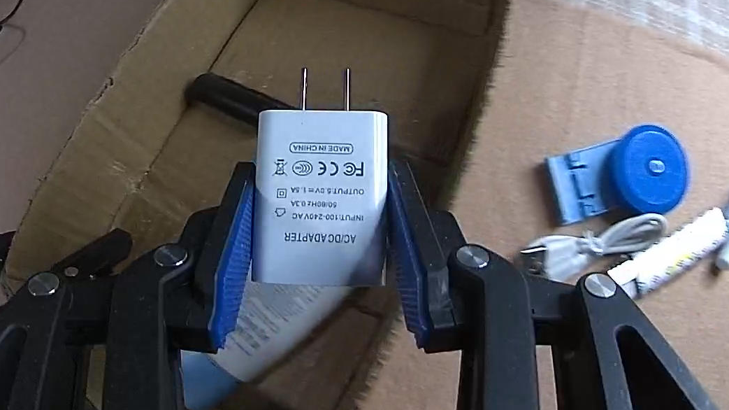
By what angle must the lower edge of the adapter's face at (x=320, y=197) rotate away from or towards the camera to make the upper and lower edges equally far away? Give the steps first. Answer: Normal (right, down, forward): x=0.04, y=-0.01, z=-1.00
Result: Turn it away from the camera by 2°
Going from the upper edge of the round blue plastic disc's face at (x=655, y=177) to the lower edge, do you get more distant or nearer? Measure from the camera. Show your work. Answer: Normal (right, down, forward): x=-0.08, y=-0.22, z=-0.97
Result: Nearer
